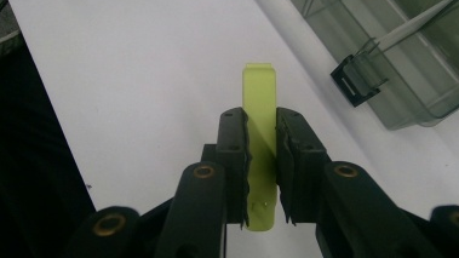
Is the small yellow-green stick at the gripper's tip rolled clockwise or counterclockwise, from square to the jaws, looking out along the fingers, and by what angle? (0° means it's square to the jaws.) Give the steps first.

Ends: upper (261, 64); lower (263, 230)
Axis, lower to upper (right, down, forward): x=-0.02, y=-0.99, z=-0.11
Fingers: x=0.02, y=-0.37, z=0.93
Result: Counterclockwise by 1 degree

